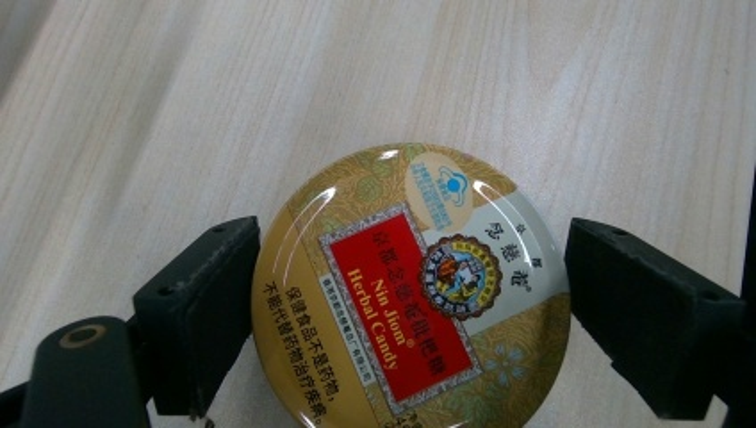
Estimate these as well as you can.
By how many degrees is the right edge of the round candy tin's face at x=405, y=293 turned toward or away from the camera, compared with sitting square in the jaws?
away by 2 deg

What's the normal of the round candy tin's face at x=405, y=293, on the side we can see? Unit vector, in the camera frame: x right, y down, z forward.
x=0.04, y=-0.16, z=-0.99

